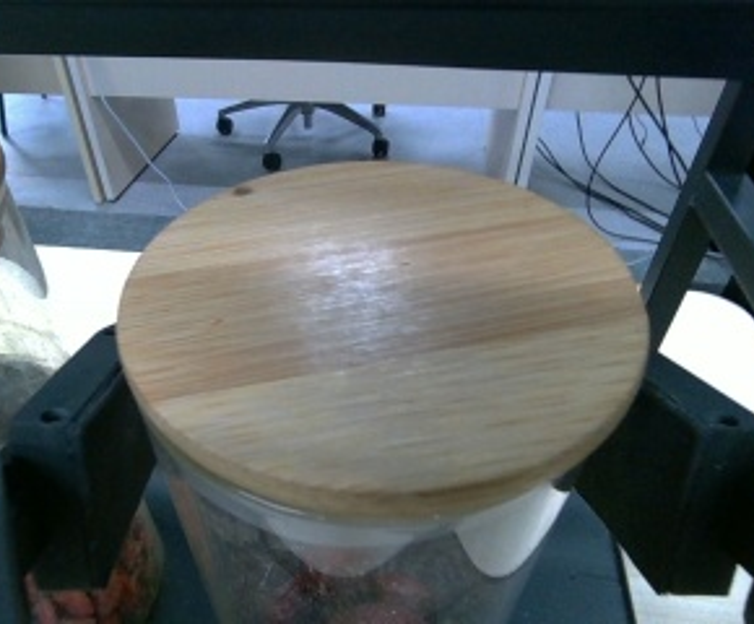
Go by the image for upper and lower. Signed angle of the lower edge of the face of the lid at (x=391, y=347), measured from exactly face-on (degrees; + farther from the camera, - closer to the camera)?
-45
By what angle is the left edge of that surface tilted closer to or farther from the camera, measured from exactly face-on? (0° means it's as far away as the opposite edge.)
6° closer to the camera
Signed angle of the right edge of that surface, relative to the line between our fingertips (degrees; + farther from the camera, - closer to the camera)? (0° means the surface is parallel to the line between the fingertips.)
-2
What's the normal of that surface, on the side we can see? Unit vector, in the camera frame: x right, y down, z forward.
(0.06, -0.75, -0.66)
